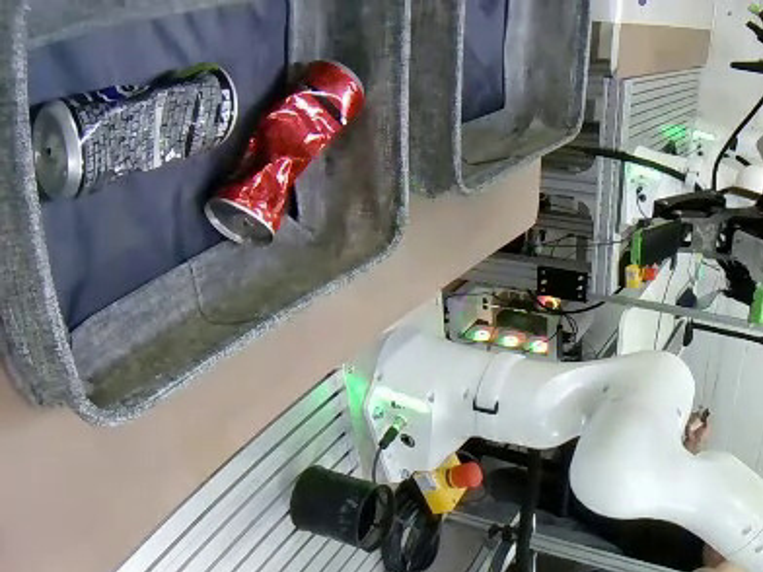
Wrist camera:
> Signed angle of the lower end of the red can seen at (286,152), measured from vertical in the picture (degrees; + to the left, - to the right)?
35
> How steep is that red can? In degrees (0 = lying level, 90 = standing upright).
1°
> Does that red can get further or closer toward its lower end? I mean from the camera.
Closer
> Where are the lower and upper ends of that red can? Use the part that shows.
(228,238) and (348,69)
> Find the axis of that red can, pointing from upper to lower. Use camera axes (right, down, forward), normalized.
x=-0.43, y=0.82, z=-0.39
